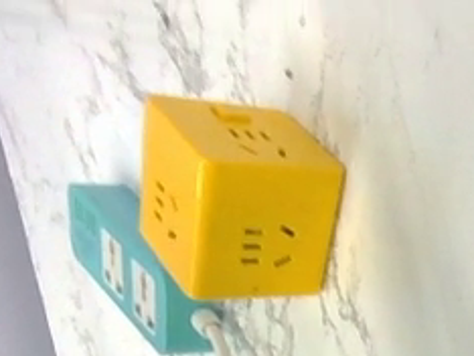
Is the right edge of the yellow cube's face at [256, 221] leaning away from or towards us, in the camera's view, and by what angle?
25° away from us
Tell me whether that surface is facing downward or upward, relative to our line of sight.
downward
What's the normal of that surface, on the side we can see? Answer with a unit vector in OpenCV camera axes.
x=0.37, y=0.38, z=-0.84
